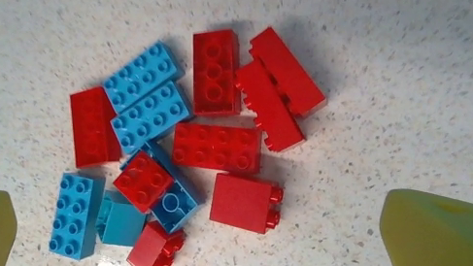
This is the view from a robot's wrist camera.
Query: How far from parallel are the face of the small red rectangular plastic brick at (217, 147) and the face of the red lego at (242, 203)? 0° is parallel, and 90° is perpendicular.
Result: 2 deg.
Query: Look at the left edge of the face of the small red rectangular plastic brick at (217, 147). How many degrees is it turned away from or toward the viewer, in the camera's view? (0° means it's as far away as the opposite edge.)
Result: Away from the viewer by 15 deg.
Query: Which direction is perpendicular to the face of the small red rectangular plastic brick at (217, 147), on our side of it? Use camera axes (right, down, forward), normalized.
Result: [-0.21, -0.02, -0.98]
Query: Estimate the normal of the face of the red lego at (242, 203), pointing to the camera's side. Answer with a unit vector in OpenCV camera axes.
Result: [-0.24, -0.05, -0.97]
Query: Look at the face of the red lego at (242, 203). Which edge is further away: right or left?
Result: The left edge.
